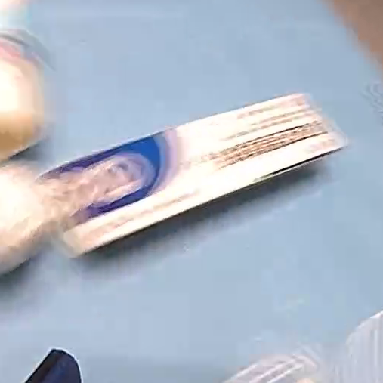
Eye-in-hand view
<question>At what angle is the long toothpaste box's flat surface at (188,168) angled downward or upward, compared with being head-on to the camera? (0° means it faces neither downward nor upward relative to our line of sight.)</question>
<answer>Up by 40 degrees.</answer>
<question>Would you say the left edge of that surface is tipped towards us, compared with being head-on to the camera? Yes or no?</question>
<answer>Yes.</answer>
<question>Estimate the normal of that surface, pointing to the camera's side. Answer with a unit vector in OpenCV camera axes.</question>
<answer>(0.20, -0.59, -0.78)</answer>
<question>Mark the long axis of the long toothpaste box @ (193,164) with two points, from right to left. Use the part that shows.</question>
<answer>(333,111) and (56,222)</answer>
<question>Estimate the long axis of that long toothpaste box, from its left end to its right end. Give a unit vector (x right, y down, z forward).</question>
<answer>(0.81, -0.35, 0.47)</answer>
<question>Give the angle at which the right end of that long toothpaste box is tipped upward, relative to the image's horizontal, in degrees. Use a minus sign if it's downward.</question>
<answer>22</answer>
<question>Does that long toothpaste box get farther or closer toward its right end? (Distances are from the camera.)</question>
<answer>Farther.</answer>
